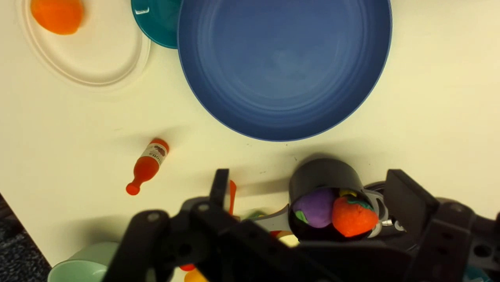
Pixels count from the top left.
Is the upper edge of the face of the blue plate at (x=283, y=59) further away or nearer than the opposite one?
nearer
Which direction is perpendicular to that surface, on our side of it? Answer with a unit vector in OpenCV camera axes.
x=-0.08, y=0.44, z=-0.89
